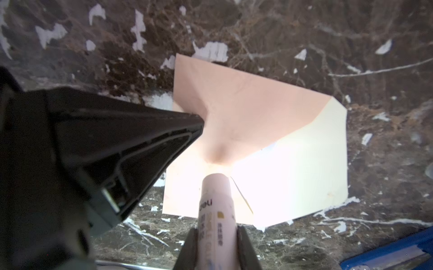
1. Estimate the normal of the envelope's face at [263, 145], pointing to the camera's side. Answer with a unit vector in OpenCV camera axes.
x=0.01, y=0.52, z=-0.86
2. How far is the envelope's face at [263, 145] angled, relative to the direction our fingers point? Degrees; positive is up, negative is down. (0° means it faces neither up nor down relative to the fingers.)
-4
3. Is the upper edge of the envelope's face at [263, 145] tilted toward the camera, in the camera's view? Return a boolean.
true
